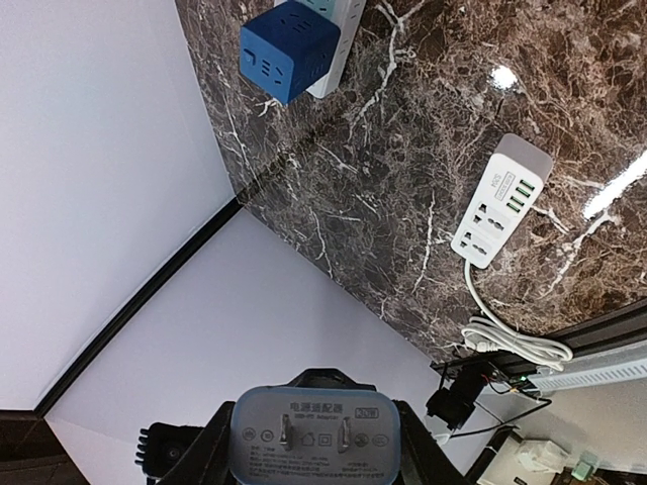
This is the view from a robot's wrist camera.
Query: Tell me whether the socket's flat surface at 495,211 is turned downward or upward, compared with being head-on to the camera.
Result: Downward
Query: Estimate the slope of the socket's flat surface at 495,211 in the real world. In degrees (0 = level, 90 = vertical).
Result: 0 degrees
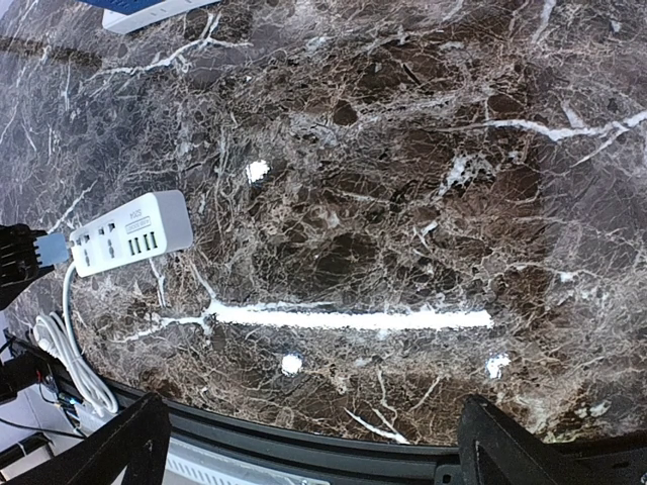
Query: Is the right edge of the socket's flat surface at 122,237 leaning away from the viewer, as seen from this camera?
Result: Nope
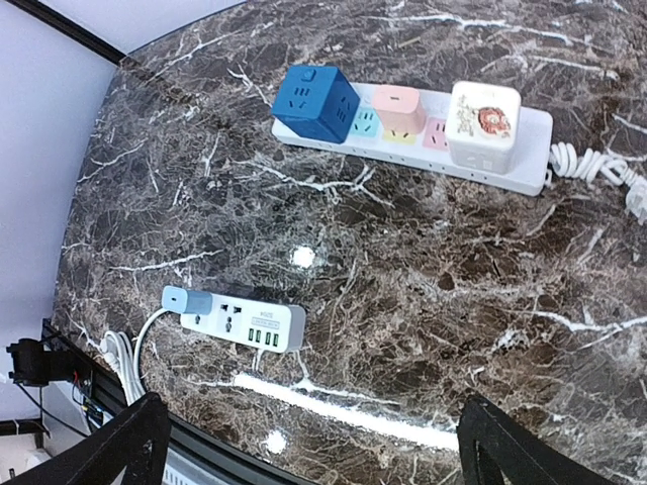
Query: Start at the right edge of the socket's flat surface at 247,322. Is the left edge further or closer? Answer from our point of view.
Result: Further
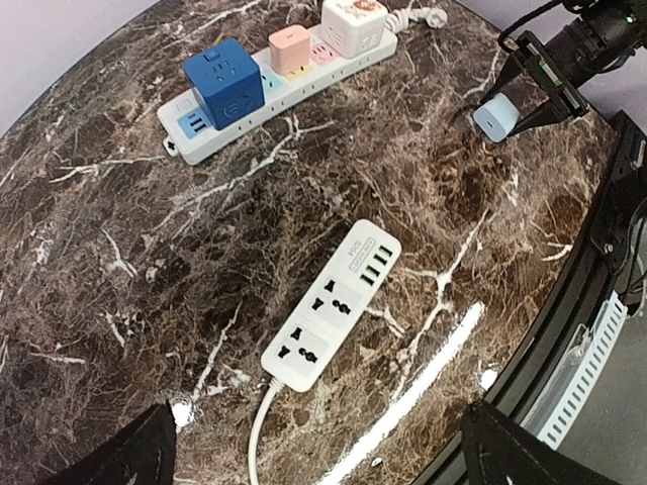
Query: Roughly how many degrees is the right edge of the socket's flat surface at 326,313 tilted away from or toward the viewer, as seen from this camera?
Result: 3 degrees away from the viewer
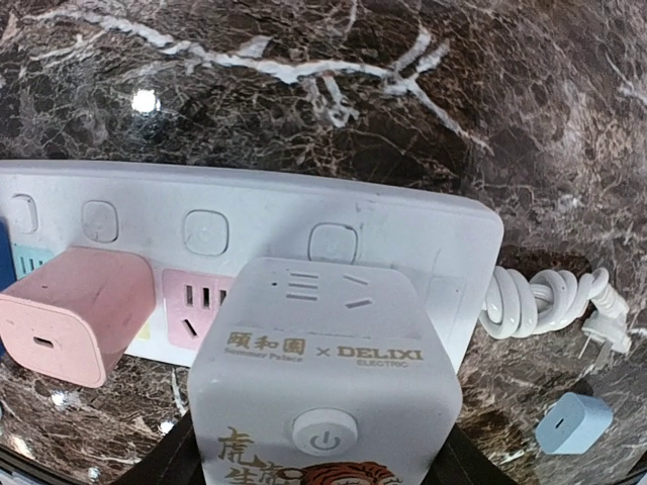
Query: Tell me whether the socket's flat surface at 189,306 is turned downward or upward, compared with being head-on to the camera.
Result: Downward
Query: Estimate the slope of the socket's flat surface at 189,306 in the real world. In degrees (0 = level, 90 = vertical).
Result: 1 degree
